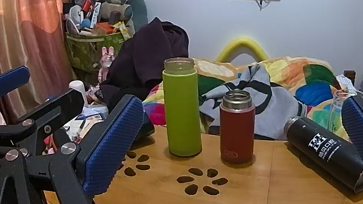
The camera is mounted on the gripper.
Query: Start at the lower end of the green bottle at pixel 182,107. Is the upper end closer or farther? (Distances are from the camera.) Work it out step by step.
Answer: Ends: upper 178,57; lower 187,156
Axis, lower to upper (right, down, forward): x=-0.06, y=-0.93, z=-0.37
Result: Closer
